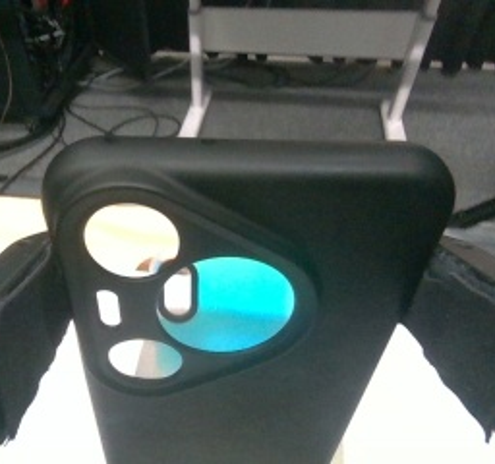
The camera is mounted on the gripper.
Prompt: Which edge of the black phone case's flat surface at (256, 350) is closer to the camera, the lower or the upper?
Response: The upper edge.

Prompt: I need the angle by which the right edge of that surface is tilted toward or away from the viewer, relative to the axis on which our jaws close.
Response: 1° toward the viewer.

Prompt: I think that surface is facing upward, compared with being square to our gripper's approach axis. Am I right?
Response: No.

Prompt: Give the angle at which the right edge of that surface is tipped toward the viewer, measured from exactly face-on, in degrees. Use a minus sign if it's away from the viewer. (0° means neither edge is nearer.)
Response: -8

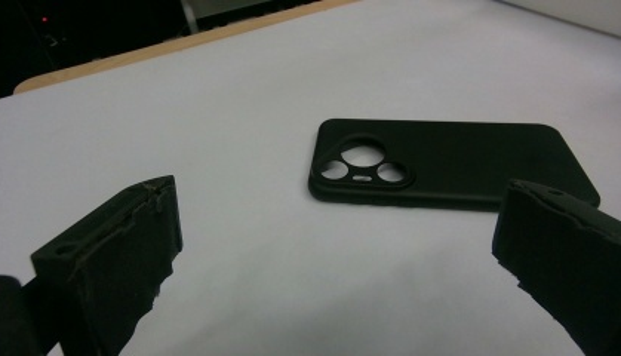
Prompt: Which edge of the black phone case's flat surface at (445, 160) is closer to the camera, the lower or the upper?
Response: The lower edge.

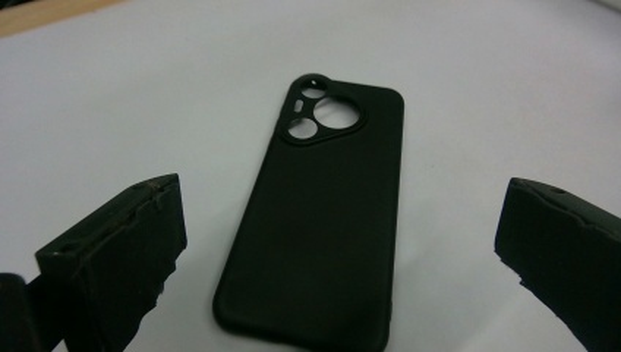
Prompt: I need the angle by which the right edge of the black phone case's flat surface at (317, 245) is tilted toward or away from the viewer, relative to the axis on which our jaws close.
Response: 0°.

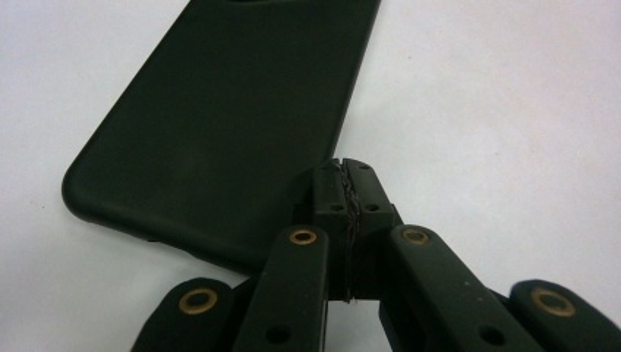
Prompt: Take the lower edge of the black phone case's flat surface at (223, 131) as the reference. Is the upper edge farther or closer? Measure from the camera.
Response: Farther.

